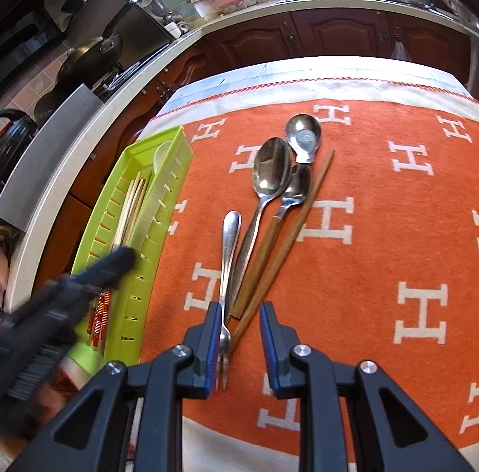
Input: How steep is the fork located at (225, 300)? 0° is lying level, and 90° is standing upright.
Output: 1 degree
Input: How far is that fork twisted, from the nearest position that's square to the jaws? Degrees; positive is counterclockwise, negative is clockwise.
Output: -2
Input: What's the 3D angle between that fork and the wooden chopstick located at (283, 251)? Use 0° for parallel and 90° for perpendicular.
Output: 31 degrees
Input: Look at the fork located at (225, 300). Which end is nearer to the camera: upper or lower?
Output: lower
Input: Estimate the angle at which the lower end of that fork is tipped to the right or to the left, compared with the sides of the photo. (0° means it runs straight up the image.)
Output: 2 degrees left
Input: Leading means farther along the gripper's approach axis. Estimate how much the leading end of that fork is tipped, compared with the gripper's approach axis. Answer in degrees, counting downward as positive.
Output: -52
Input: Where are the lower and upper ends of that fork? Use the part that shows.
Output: (222, 390) and (230, 210)
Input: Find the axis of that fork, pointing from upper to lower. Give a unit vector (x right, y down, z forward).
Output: [-0.03, 0.90, -0.44]
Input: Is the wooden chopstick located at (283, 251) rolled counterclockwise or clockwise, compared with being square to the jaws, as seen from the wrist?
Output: CW
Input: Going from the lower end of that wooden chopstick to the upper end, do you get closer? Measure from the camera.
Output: no
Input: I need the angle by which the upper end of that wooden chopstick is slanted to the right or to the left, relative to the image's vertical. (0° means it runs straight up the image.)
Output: 28 degrees right
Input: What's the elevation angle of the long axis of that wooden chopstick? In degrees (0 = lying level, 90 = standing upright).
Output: 0 degrees
